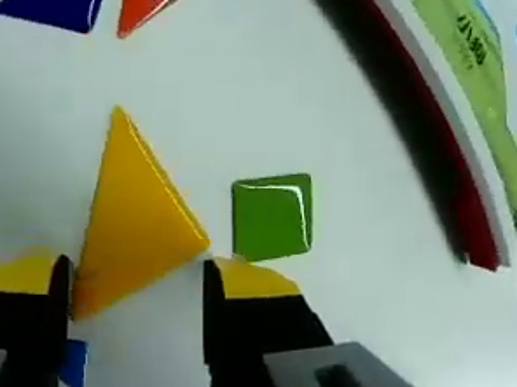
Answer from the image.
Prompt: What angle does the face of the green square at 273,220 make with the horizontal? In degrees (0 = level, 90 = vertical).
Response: 0 deg.

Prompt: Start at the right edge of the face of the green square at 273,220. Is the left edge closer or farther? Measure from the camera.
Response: Closer.

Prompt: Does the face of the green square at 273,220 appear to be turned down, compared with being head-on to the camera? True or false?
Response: True.

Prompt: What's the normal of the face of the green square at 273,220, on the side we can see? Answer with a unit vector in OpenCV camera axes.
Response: x=0.31, y=0.13, z=-0.94

